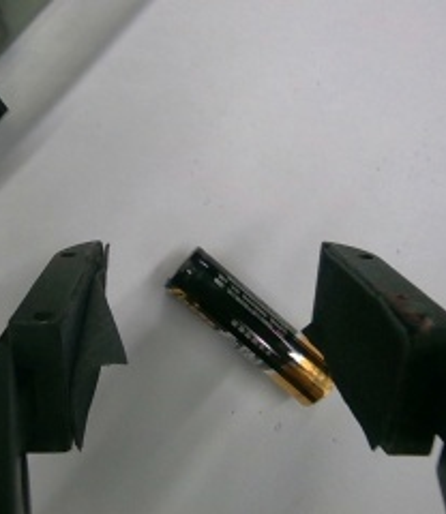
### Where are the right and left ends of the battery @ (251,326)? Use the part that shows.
(326,393) and (181,265)

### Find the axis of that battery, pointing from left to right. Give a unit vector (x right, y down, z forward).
(0.74, 0.66, 0.10)

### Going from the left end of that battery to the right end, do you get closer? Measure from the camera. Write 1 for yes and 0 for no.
0

